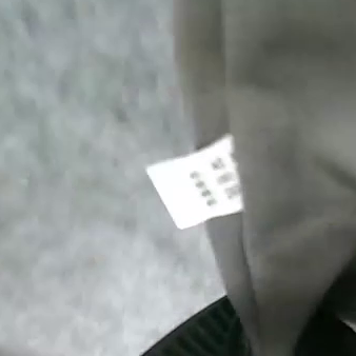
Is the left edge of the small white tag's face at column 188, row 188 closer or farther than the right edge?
farther

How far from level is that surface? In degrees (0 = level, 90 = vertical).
1 deg

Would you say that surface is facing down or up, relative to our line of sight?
down

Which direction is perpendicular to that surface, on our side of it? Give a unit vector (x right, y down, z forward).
[-0.37, 0.62, -0.69]

